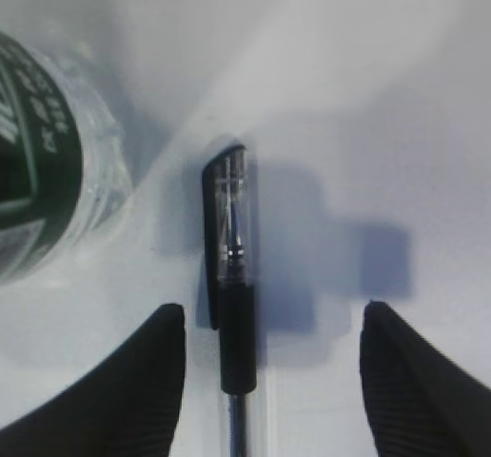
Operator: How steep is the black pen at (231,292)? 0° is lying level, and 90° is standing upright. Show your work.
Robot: Ends: upper (220,145); lower (243,456)
Axis, lower to upper (right, down, forward): [-0.07, -0.99, -0.15]
Up: [-0.06, 0.18, -0.98]
Result: 1 degree
